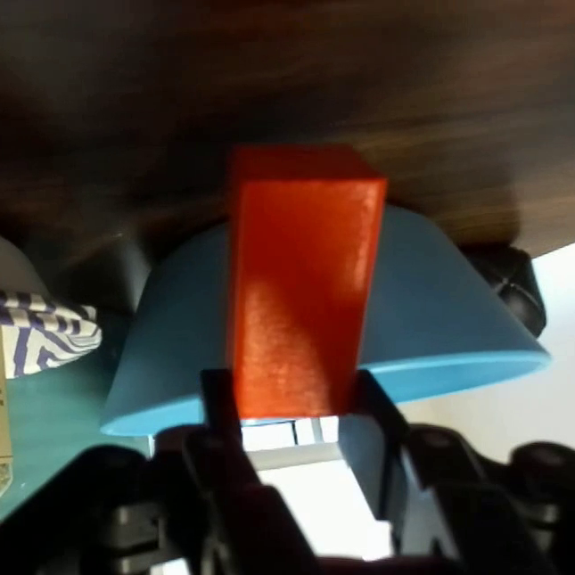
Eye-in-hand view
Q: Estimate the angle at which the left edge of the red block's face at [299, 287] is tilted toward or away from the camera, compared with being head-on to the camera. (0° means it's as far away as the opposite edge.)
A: toward by 13°
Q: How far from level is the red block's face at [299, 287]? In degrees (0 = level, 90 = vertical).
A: 54°
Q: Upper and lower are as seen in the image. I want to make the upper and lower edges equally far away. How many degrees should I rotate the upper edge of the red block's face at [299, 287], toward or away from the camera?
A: turn it away from the camera by 20°
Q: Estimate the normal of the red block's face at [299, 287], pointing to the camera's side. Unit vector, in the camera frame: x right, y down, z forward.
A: (0.19, 0.33, -0.93)
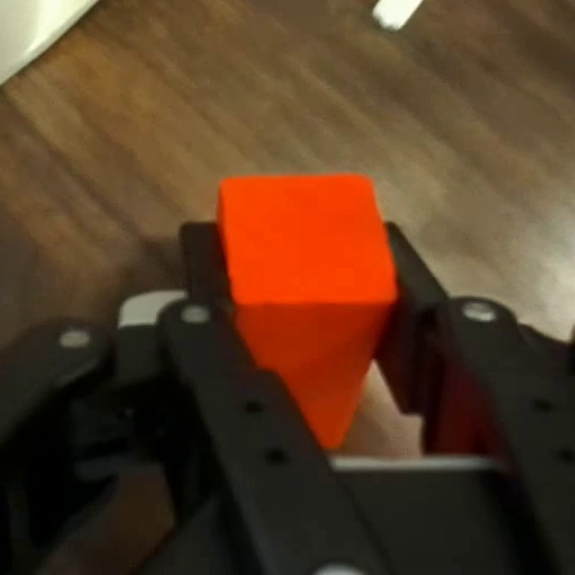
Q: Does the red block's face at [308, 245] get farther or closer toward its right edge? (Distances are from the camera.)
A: farther
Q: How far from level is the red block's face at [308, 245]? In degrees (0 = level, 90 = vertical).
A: 30°
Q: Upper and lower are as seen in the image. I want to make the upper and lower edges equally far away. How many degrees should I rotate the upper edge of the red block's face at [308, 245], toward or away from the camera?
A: turn it toward the camera by 40°
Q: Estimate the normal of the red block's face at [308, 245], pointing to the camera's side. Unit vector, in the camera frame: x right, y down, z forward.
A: (0.17, -0.59, -0.79)
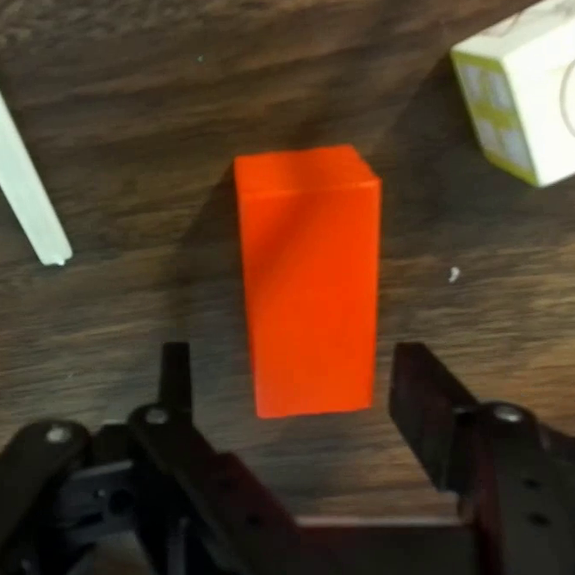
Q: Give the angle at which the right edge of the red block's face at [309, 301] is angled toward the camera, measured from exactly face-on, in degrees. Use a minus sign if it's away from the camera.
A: -8
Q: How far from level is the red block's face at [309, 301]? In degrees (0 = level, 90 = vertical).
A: 2°
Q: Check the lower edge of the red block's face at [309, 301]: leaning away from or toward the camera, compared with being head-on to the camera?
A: away
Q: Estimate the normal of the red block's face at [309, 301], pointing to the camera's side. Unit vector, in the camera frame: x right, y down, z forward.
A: (0.09, 0.46, -0.88)
